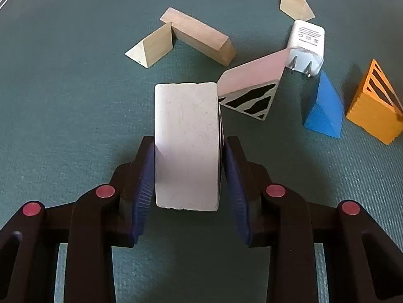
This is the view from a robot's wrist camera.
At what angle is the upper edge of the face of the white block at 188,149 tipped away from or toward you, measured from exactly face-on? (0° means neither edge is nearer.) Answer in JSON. {"direction": "toward", "degrees": 7}
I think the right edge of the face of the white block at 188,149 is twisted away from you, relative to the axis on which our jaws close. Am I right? no
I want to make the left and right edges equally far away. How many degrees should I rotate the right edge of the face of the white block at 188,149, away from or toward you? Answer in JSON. {"turn": "away", "degrees": 11}
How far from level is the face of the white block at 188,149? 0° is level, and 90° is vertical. 35°
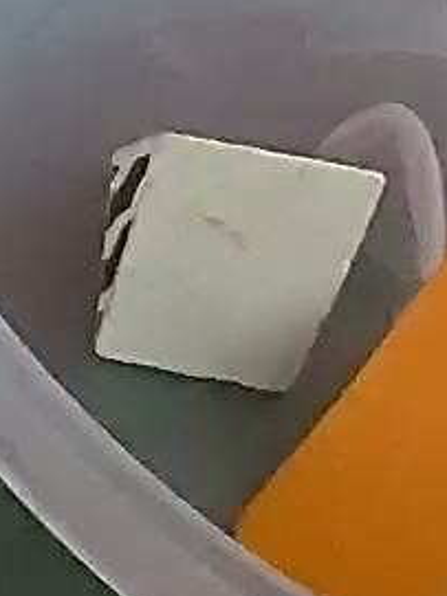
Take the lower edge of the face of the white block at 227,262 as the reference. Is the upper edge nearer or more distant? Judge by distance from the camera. nearer
